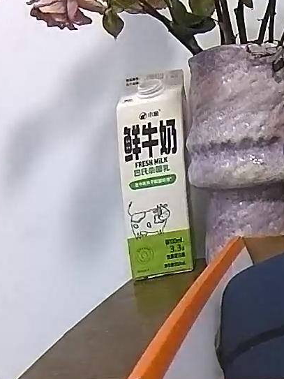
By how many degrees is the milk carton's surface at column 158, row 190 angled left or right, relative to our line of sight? left by 8 degrees
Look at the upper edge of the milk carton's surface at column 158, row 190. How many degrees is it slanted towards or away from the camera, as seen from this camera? towards the camera by 5 degrees
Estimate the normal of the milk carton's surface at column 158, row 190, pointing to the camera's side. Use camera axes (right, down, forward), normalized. x=-0.17, y=0.08, z=-0.98
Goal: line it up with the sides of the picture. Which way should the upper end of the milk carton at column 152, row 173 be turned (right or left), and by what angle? turn it right by 3 degrees
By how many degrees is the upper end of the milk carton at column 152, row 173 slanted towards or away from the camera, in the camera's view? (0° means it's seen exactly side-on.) towards the camera by 2 degrees
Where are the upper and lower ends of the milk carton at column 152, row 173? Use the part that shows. column 151, row 73 and column 160, row 275
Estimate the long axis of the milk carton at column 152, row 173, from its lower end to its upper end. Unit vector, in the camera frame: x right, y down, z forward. x=-0.11, y=-0.99, z=-0.05
